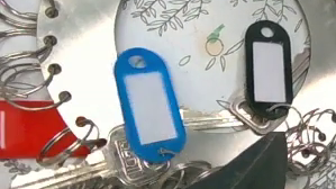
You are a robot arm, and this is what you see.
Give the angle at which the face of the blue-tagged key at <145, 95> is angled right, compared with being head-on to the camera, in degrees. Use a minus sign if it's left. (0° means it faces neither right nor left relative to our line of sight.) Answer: 6
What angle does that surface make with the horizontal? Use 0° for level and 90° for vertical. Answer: 14 degrees
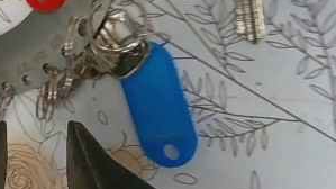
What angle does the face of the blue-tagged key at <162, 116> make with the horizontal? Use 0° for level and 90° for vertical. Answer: 3 degrees
